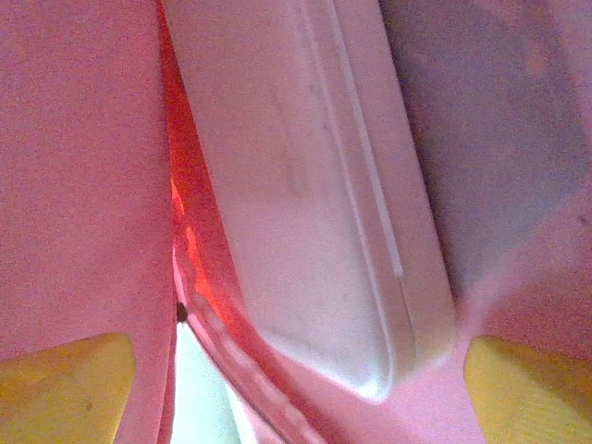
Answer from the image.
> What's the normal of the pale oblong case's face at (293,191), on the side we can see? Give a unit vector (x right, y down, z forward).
x=-0.83, y=0.23, z=-0.51
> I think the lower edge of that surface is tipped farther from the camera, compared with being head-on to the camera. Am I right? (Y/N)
Y
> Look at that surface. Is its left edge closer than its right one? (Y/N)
N
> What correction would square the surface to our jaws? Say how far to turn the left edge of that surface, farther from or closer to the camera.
Turn it closer to the camera by 56°.
